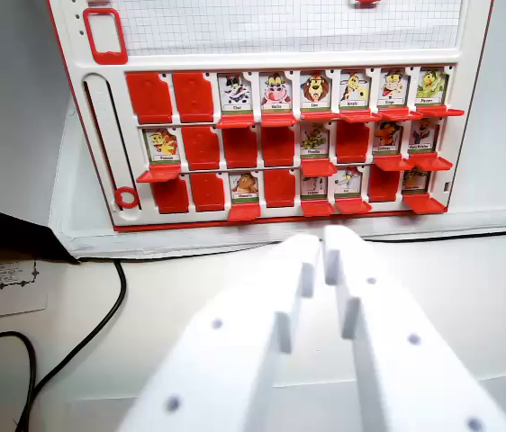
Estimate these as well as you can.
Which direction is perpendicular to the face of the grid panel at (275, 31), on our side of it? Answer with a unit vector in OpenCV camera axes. [-0.03, 0.46, -0.89]
